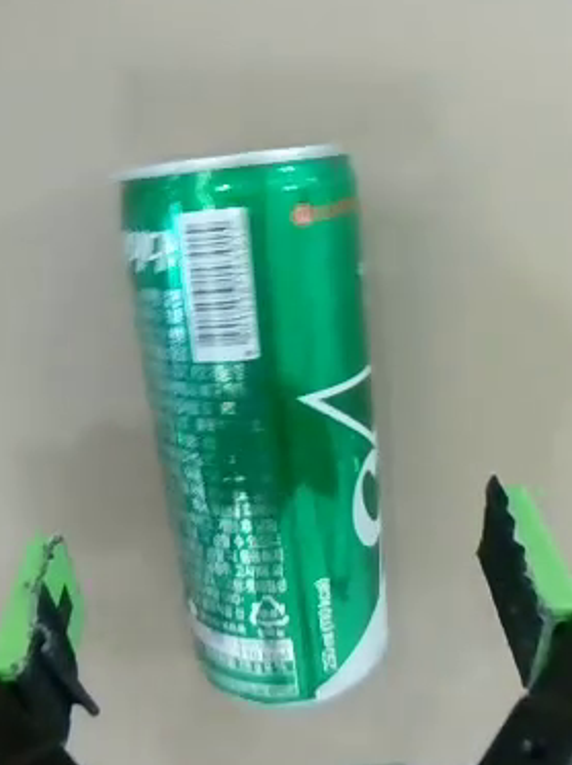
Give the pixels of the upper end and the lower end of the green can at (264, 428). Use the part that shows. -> (226, 154) and (301, 702)
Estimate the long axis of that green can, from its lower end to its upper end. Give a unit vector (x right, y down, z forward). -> (-0.12, -0.95, -0.28)
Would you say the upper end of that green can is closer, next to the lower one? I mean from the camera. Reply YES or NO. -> YES
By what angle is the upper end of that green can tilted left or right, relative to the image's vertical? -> left by 8 degrees
